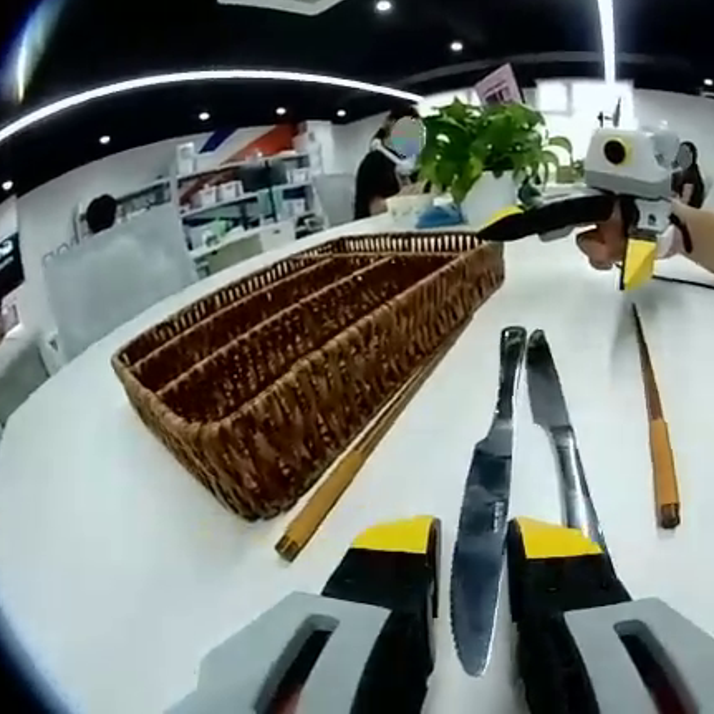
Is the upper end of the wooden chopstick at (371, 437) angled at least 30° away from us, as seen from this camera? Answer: yes
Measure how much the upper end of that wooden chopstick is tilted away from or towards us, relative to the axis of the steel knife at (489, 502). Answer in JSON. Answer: {"direction": "towards", "degrees": 6}
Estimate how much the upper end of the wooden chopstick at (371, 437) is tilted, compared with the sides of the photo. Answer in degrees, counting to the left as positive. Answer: -38
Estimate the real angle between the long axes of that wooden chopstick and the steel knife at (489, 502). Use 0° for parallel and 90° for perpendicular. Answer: 9°
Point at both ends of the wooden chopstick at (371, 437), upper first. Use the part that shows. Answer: (466, 319) and (280, 556)
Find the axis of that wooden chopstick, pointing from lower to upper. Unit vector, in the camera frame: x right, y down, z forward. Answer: x=0.56, y=-0.49, z=0.67
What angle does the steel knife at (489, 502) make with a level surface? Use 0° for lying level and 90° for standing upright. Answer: 1°
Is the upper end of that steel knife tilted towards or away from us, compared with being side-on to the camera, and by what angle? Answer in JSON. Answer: {"direction": "away", "degrees": 50}
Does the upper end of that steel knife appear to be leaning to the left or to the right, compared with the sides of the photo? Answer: right
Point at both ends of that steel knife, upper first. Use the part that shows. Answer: (514, 326) and (458, 673)
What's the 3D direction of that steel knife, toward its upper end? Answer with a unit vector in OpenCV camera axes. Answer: x=0.43, y=-0.48, z=0.76
